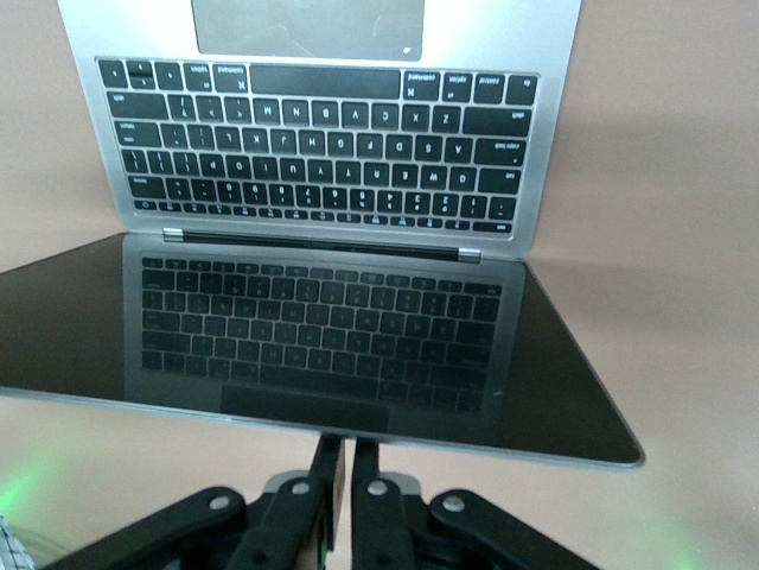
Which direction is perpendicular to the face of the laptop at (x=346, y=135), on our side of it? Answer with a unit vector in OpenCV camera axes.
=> [-0.11, 0.50, -0.86]
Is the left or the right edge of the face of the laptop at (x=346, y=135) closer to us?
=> The right edge
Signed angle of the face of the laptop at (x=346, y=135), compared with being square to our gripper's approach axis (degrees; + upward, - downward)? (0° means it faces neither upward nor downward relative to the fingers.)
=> -24
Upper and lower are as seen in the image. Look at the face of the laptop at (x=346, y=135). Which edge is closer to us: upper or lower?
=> The upper edge
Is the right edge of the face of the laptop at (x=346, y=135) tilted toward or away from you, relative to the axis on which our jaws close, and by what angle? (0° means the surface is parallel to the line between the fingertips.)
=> Toward me by 7 deg
